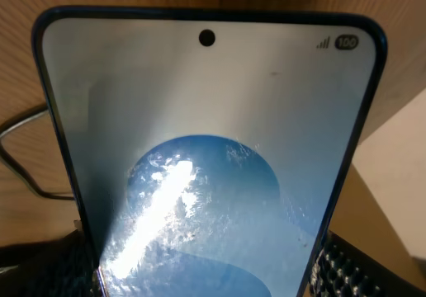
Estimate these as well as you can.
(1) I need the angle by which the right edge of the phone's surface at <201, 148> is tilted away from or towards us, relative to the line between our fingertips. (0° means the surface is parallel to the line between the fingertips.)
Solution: Towards by 2°
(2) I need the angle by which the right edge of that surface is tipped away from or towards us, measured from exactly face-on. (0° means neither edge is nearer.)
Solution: Towards by 3°
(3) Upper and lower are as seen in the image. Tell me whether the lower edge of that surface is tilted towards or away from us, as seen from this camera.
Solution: Away
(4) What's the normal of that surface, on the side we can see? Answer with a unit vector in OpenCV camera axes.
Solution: (-0.01, 0.43, -0.90)
